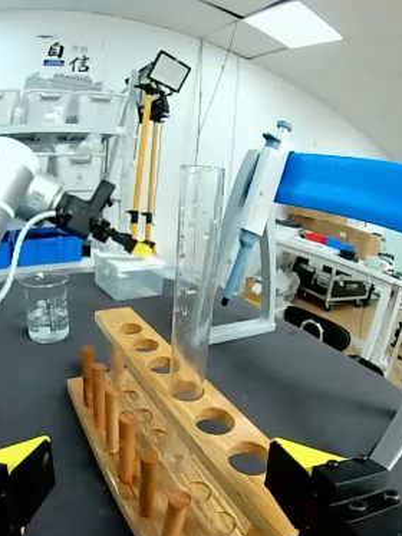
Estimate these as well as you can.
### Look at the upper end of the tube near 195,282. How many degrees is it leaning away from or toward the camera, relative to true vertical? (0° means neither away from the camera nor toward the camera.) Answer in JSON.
{"direction": "toward", "degrees": 2}

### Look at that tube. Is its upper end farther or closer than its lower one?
closer

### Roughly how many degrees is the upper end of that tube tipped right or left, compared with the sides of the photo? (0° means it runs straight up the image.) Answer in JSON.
{"direction": "right", "degrees": 4}

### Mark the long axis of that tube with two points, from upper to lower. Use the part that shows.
202,166 and 185,399

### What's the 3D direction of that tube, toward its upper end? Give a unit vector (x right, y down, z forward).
x=0.07, y=-0.96, z=-0.27

